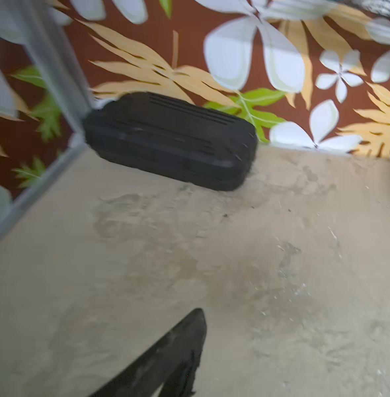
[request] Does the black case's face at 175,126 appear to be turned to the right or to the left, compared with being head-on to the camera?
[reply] Left.
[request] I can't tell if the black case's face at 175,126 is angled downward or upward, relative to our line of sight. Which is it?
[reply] Up.
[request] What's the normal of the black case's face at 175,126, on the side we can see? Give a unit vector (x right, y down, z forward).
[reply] x=-0.15, y=-0.66, z=-0.74
